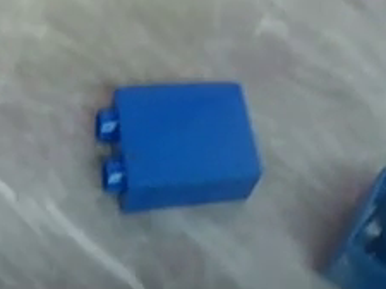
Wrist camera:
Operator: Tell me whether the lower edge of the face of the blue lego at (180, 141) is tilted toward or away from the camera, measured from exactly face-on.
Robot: Toward the camera.
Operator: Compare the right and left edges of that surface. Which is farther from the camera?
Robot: The right edge.
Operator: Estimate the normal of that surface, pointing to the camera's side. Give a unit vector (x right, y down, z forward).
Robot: [0.21, -0.51, -0.83]
